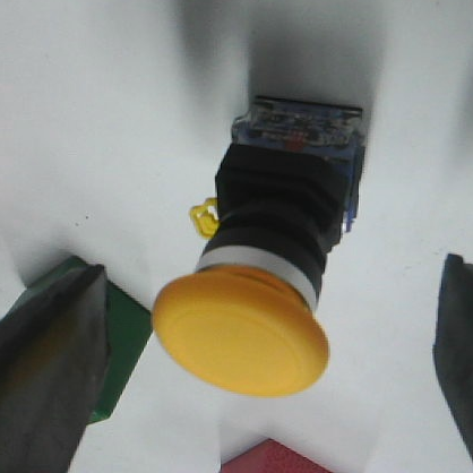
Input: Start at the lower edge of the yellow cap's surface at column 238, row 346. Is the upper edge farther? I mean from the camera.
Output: No
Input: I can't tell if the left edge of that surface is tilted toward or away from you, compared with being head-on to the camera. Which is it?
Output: Away from me
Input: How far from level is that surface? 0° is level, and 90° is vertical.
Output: 2 deg
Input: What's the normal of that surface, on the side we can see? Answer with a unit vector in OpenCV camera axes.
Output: x=-0.26, y=0.71, z=-0.65
